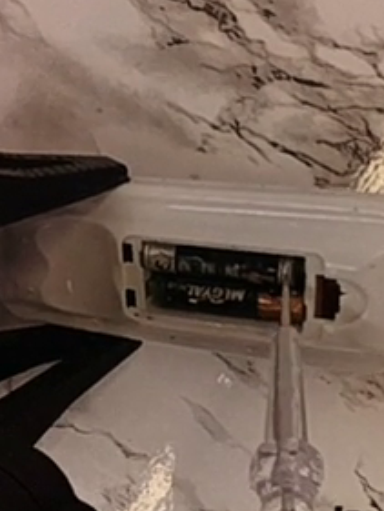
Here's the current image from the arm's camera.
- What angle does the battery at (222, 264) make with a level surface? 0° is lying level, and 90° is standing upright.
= 14 degrees
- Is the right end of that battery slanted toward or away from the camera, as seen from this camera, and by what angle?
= toward by 17 degrees
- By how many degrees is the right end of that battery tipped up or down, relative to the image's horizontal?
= down by 5 degrees
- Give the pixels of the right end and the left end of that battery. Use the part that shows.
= (304, 272) and (140, 257)
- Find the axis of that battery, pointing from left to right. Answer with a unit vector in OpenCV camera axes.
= [0.94, 0.08, -0.34]
